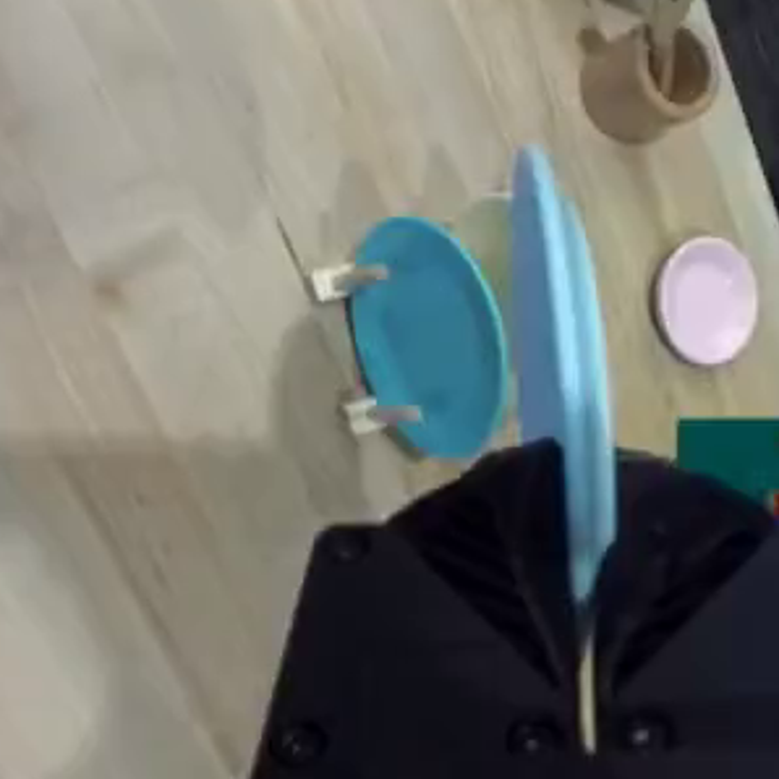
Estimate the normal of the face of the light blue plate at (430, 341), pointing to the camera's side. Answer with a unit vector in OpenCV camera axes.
[-0.81, 0.26, -0.52]
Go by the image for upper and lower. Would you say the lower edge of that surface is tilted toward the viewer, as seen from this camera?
No
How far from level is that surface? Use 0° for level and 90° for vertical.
79 degrees
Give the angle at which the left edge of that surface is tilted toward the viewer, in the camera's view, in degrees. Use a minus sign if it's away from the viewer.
-54
